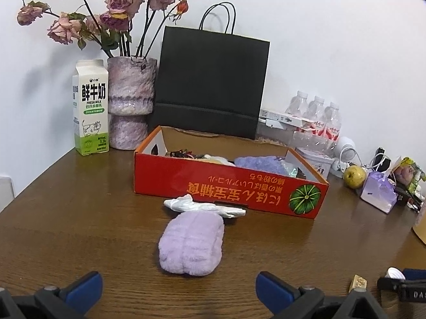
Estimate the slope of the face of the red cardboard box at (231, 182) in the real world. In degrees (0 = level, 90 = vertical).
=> 89 degrees
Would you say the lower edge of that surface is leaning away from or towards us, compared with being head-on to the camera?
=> away from us
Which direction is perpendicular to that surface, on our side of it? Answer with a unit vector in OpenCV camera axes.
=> (0.03, 0.34, -0.94)
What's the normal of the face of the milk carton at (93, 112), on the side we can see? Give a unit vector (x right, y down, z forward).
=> (0.68, 0.31, -0.67)
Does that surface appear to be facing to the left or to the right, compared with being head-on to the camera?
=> to the right
